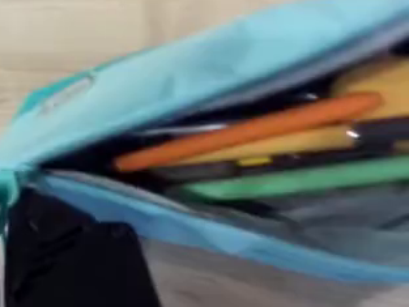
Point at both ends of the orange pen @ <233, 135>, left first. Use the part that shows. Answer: <114, 166> and <381, 97>
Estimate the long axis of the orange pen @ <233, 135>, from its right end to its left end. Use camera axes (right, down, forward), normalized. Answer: (-0.96, 0.26, 0.15)
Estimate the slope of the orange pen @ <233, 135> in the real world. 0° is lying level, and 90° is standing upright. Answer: 0 degrees.
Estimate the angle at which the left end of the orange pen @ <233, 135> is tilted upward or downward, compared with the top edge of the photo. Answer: 14 degrees downward.
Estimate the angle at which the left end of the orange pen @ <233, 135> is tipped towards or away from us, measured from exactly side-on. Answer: 6 degrees away from us.
